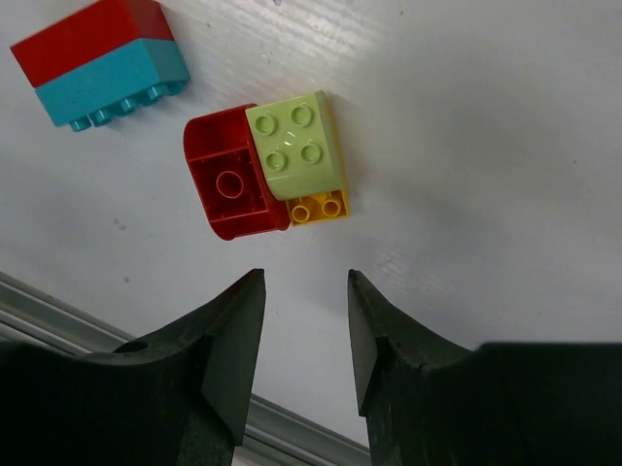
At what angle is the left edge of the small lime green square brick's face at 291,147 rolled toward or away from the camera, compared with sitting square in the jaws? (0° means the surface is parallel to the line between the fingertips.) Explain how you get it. Normal (right, down, forward): x=-0.10, y=0.38, z=-0.92
Line between the fingertips: x=1.00, y=0.00, z=-0.03
Result: Away from the camera by 4°.
